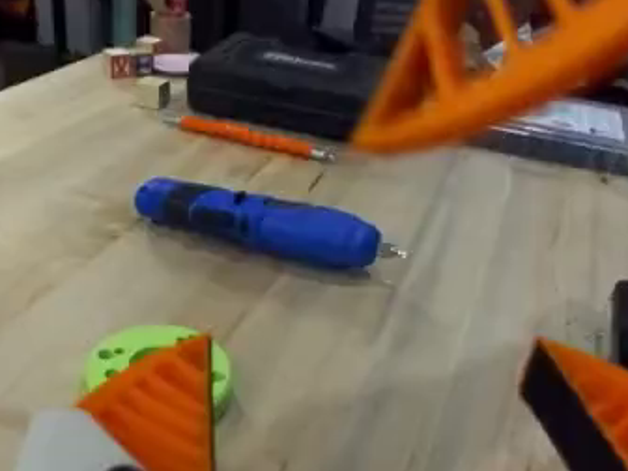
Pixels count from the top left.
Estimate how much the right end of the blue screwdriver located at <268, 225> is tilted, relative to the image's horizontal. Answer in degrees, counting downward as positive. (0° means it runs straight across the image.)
13
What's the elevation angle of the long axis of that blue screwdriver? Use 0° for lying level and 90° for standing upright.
2 deg
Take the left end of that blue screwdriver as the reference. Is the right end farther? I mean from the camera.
No
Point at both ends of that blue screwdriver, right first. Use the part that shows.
<405, 255> and <135, 195>
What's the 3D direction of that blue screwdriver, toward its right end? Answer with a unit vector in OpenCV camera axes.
[0.95, 0.22, -0.20]
